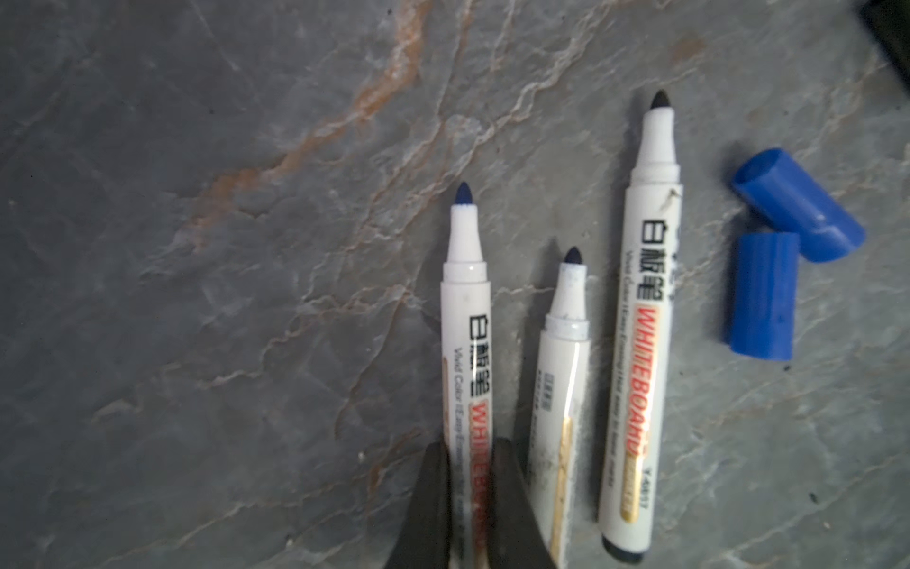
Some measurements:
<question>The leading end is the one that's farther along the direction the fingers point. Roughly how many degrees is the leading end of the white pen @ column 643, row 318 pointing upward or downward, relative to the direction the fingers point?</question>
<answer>67 degrees up.</answer>
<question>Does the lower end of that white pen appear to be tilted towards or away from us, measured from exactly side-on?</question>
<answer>Away.</answer>
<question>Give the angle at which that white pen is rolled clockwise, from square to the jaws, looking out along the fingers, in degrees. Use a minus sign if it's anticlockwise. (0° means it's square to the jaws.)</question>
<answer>3</answer>
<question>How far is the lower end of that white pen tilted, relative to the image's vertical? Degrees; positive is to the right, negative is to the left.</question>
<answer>-5</answer>
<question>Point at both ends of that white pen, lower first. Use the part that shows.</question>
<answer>column 623, row 561 and column 662, row 90</answer>
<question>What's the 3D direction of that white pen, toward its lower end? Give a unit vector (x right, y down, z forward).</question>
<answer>(-0.05, 1.00, 0.07)</answer>
